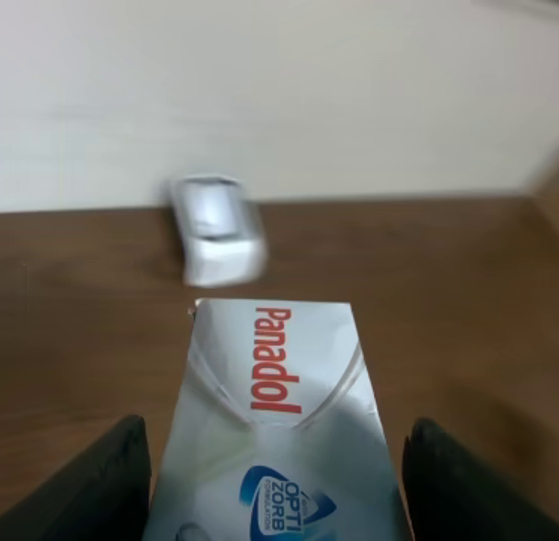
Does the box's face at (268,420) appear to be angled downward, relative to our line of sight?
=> Nope
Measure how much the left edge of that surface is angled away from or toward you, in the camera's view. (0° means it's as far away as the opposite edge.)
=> 3° away
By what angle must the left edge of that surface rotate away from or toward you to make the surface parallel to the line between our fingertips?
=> Turn it 2° toward me
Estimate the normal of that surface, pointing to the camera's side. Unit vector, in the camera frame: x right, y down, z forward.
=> [-0.03, -0.79, -0.61]
